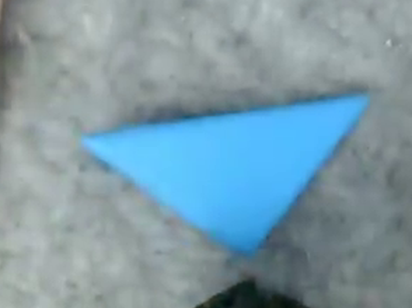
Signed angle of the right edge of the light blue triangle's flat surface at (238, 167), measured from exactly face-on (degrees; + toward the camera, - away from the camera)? 0
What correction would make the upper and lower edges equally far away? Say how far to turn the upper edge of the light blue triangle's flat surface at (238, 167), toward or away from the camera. turn it 6° away from the camera
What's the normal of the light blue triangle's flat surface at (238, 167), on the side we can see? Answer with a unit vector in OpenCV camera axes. [-0.04, 0.09, -1.00]
